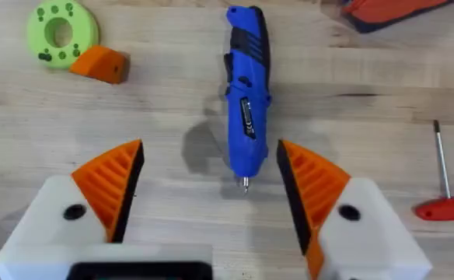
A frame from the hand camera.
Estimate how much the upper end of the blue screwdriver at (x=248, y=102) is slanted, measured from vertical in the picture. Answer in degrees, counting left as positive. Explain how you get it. Ends: upper (x=249, y=5); lower (x=246, y=192)
Result: -1
